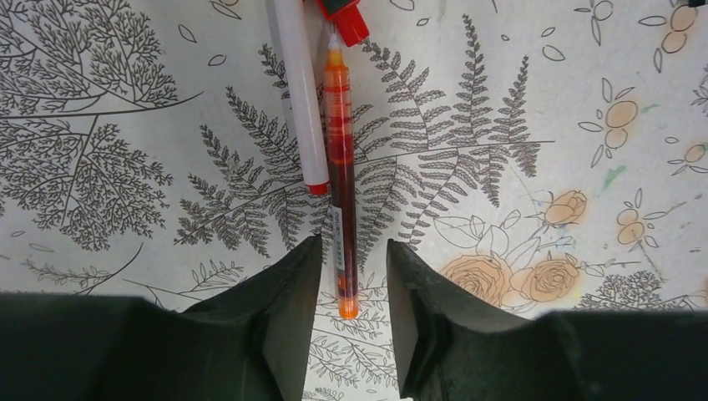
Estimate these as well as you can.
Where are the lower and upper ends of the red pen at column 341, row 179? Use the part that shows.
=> column 349, row 318 and column 334, row 33
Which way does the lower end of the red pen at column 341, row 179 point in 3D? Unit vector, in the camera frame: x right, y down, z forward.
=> (0.03, 0.90, 0.43)
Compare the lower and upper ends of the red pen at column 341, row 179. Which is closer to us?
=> The upper end.
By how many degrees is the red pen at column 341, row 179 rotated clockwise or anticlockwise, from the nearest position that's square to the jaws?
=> Anticlockwise by 2 deg.
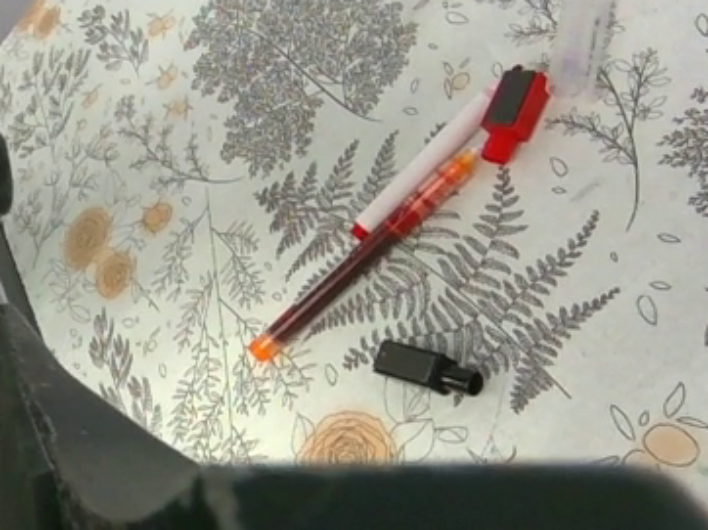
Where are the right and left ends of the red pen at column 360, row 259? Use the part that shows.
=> column 476, row 153 and column 254, row 356
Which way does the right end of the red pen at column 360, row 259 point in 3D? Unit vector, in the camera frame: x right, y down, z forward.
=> (0.70, -0.70, -0.13)
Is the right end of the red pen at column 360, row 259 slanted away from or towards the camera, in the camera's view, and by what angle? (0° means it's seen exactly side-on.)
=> Towards the camera by 7 deg.
